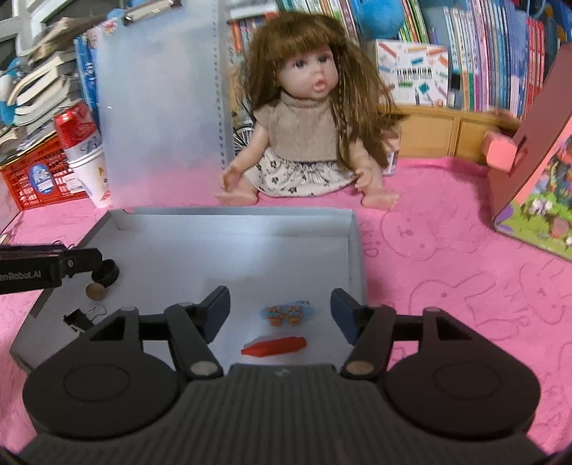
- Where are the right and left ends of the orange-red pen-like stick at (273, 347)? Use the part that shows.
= (306, 342) and (240, 352)
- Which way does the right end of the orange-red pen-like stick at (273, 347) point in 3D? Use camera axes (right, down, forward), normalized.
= x=0.99, y=-0.16, z=0.06
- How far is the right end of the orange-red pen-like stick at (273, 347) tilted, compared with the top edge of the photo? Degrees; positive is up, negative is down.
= 8
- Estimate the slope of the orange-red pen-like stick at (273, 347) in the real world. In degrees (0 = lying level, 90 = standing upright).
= 0°
